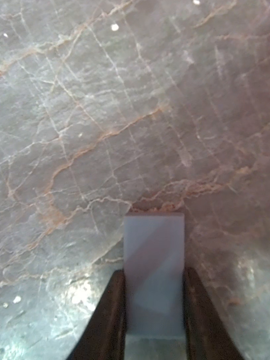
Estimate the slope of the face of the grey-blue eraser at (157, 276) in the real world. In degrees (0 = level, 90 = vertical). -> 2°
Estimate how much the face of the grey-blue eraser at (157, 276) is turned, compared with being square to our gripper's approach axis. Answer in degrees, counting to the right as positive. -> -4
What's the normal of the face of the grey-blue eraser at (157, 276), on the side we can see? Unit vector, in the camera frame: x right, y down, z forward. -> x=-0.15, y=0.05, z=-0.99
